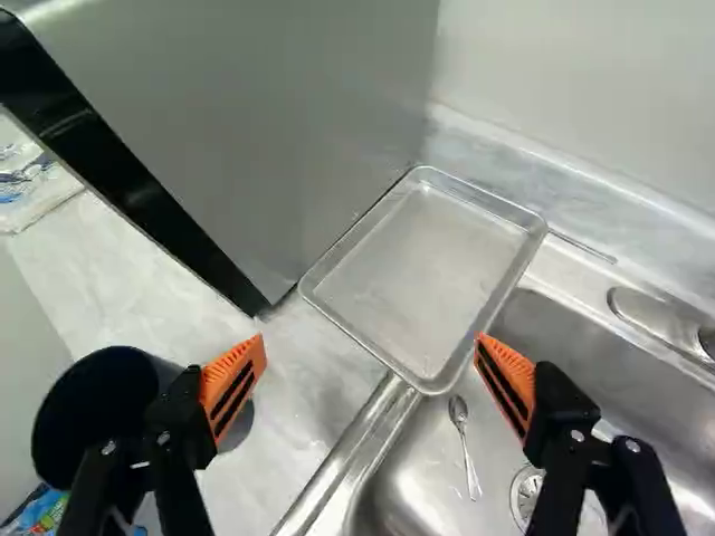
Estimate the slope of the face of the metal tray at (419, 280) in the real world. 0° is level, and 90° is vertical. 3 degrees
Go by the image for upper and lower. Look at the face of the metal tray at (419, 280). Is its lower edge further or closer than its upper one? closer
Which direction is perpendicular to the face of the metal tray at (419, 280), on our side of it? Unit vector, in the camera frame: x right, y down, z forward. x=-0.08, y=-0.53, z=-0.85
